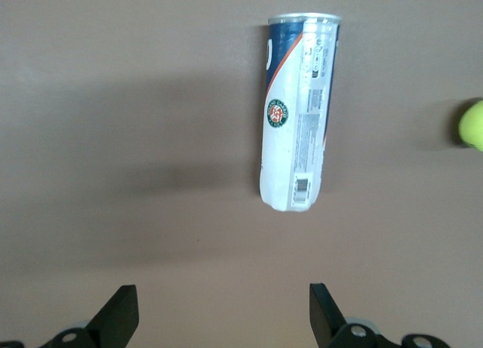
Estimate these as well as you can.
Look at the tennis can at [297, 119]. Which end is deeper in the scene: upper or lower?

Lower

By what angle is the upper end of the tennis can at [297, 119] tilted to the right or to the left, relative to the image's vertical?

5° right

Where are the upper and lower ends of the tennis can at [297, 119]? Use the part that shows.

[306, 13] and [288, 212]

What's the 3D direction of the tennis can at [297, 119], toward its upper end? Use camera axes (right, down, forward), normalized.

x=0.02, y=-0.94, z=-0.35

